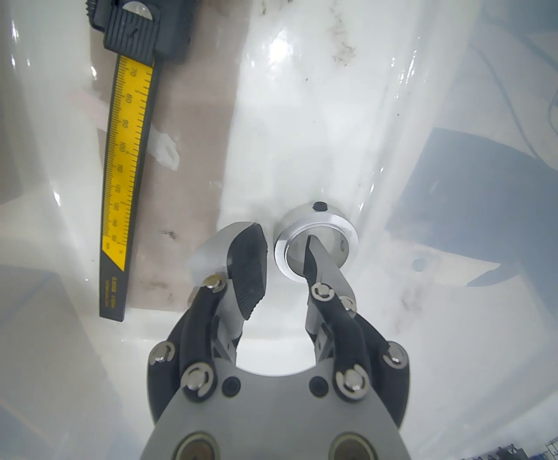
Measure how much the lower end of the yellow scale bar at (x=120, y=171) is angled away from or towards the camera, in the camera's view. 27 degrees away from the camera
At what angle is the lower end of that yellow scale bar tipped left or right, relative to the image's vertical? 6 degrees left
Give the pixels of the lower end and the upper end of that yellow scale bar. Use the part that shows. (x=112, y=271) and (x=135, y=60)
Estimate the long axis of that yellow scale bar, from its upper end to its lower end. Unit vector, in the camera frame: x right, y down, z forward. (-0.43, 0.80, 0.41)
